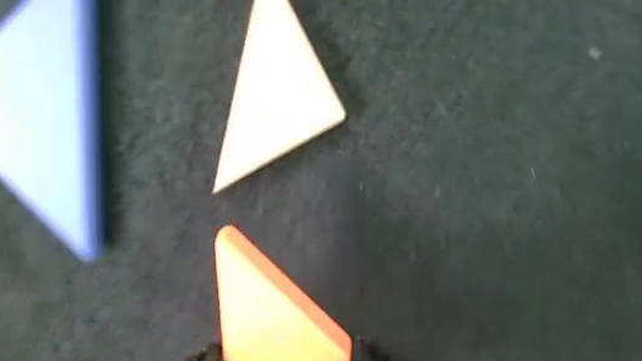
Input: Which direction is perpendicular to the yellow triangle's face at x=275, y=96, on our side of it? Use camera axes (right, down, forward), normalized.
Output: (0.02, 0.26, -0.96)
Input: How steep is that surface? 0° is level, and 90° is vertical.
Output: 2°
